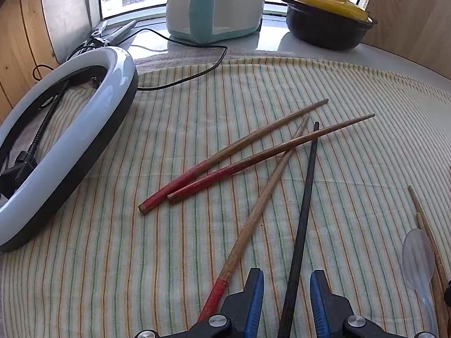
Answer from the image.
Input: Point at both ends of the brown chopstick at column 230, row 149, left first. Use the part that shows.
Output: column 139, row 210 and column 328, row 99
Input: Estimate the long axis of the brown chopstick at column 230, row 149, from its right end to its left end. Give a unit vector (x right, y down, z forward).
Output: [-0.77, 0.49, -0.40]
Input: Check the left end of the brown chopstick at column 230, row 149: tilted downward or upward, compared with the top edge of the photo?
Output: down
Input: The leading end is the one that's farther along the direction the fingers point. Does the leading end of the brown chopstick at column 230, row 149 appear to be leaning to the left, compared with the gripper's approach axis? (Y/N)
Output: N
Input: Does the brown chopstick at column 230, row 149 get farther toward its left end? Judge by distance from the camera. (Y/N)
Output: N
